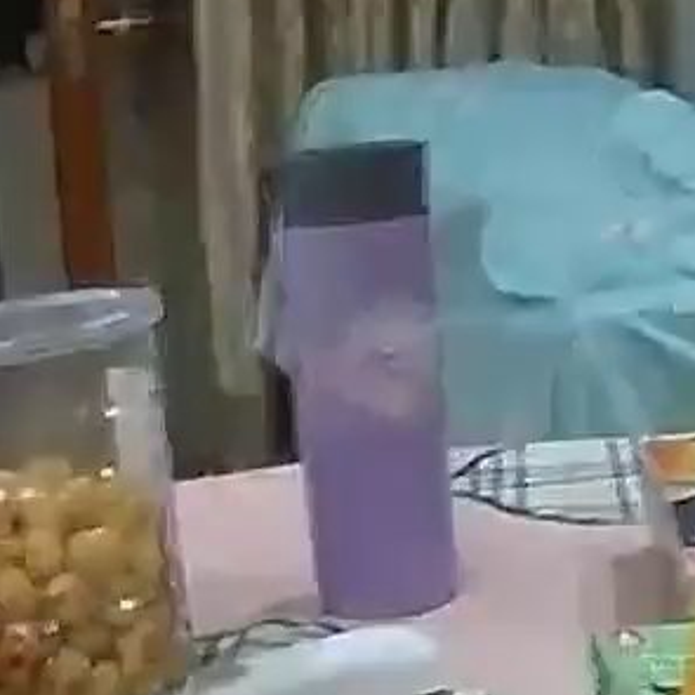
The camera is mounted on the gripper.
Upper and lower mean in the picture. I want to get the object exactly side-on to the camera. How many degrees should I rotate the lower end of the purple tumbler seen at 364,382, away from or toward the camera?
Turn it 7° toward the camera
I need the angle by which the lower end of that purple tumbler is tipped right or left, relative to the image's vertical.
5° right
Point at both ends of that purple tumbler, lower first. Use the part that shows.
389,619 and 344,145
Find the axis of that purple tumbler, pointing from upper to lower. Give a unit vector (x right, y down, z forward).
(0.10, 0.99, 0.10)
